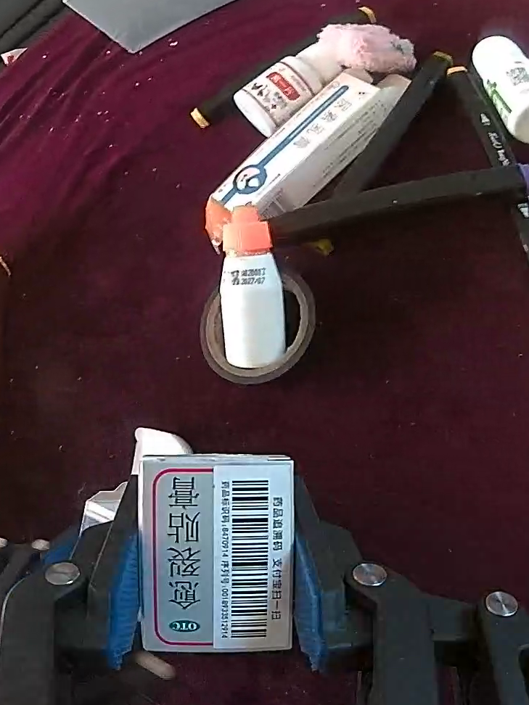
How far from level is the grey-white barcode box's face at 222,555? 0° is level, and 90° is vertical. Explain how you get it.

Normal (right, down, forward): [0.08, -0.30, -0.95]
Up: [-0.40, -0.23, -0.89]
Result: 28°

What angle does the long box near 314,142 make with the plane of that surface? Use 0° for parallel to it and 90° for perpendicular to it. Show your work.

Ends: right 400,71; left 231,220
Axis, left to right (right, down, forward): [0.72, -0.68, -0.09]
Other normal: [0.08, -0.30, -0.95]
Result: 21°

